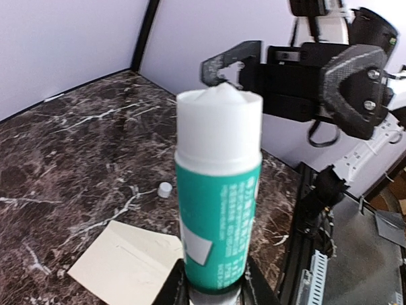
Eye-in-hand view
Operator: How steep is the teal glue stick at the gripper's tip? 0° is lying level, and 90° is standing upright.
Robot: 61 deg
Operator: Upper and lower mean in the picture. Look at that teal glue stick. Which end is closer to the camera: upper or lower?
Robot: the upper end
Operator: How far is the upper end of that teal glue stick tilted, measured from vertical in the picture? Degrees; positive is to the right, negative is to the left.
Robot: 0
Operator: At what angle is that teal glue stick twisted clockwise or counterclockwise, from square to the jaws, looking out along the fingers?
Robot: clockwise by 1 deg
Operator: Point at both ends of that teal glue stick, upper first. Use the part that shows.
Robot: x=219, y=83 and x=217, y=294
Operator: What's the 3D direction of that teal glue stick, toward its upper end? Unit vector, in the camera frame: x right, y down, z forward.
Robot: (-0.02, -0.93, -0.38)
